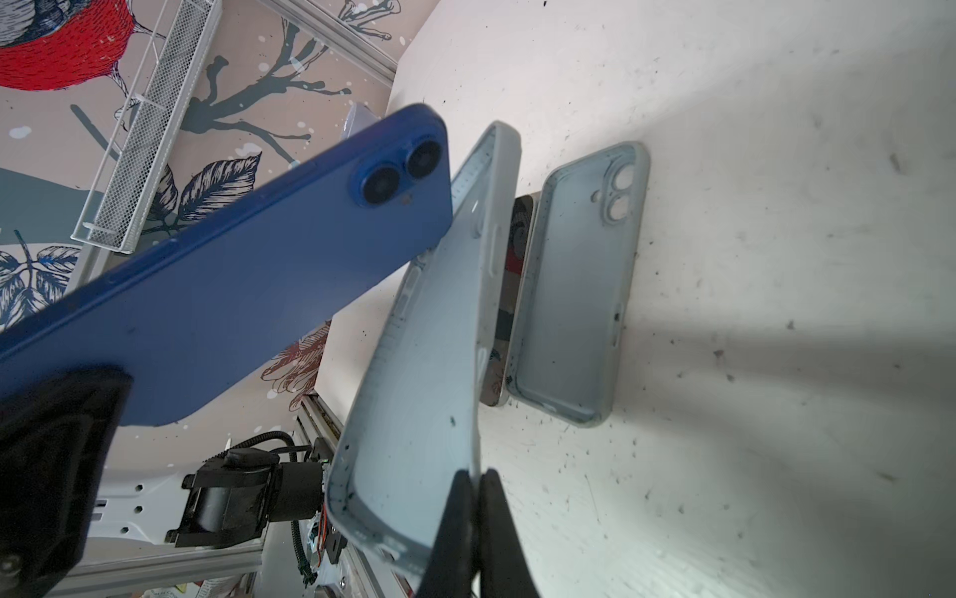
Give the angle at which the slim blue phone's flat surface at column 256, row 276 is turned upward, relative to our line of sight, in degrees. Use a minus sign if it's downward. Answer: -45
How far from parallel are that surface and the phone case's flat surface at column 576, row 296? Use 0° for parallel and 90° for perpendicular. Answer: 64 deg.
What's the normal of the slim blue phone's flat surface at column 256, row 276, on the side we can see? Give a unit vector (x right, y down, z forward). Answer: (0.60, 0.71, -0.37)
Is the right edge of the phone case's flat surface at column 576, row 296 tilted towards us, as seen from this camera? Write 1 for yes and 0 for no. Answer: 1
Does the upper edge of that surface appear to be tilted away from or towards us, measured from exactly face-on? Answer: Away from us.
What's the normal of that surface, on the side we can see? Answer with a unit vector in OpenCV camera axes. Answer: (-0.79, -0.24, -0.56)
